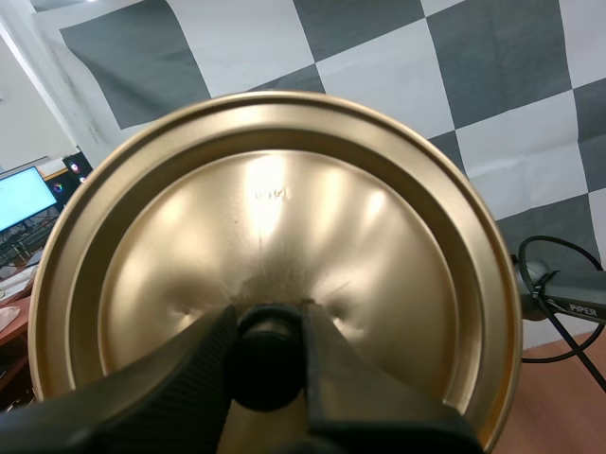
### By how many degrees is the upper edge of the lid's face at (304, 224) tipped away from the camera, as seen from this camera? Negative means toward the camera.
4

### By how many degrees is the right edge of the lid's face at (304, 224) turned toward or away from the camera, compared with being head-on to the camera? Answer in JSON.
{"direction": "away", "degrees": 1}

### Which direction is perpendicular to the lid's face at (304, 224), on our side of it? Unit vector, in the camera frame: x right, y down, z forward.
x=0.01, y=-0.07, z=-1.00

